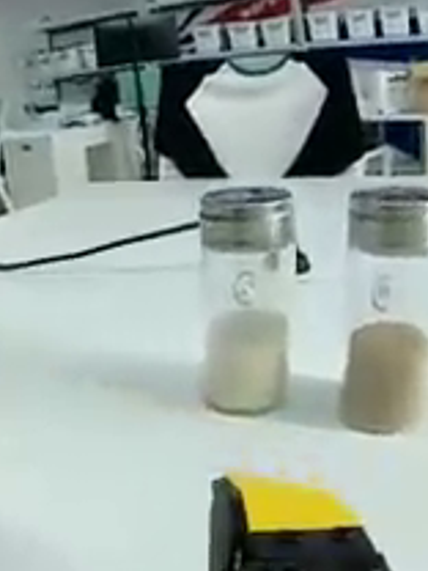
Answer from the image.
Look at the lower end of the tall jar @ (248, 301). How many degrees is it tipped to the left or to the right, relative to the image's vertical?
0 degrees
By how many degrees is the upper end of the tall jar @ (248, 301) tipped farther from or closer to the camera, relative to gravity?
0 degrees
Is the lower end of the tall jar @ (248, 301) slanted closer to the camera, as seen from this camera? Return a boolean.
False
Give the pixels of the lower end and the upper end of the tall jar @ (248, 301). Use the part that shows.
(244, 412) and (246, 189)
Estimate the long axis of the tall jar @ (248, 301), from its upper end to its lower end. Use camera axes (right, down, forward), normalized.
(0.03, 0.95, 0.32)
